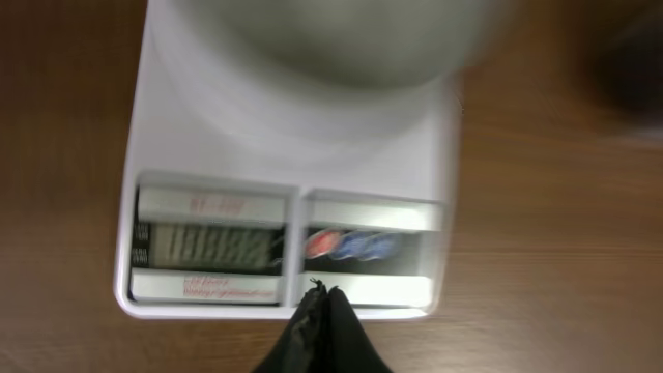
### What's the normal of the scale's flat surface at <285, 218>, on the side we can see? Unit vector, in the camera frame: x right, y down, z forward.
[0.23, 0.00, -0.97]

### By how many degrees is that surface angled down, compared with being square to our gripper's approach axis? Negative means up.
-26

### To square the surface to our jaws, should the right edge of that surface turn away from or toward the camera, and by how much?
Turn it 13° toward the camera.

